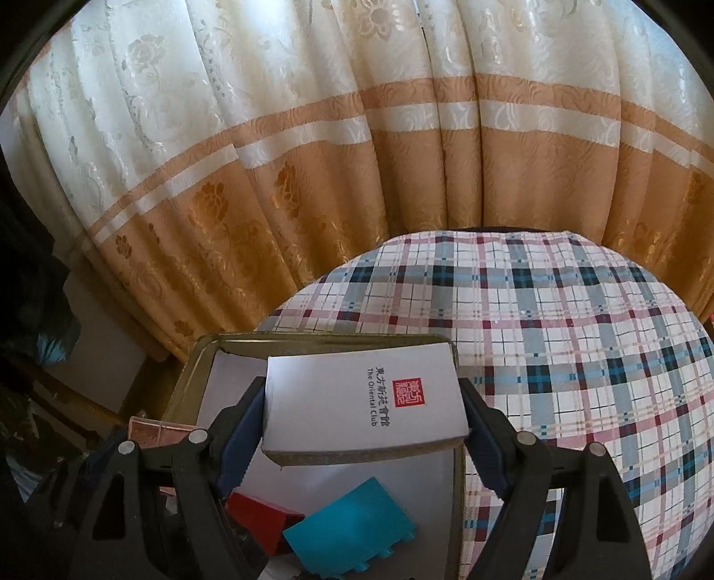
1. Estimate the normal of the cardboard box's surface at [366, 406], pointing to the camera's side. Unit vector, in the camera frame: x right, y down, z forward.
[-0.08, -0.67, -0.74]
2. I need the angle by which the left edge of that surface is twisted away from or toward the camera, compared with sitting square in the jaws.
Away from the camera by 4°.
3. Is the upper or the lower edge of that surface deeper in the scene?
The upper edge.
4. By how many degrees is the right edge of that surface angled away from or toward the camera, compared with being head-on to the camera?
Toward the camera by 3°.
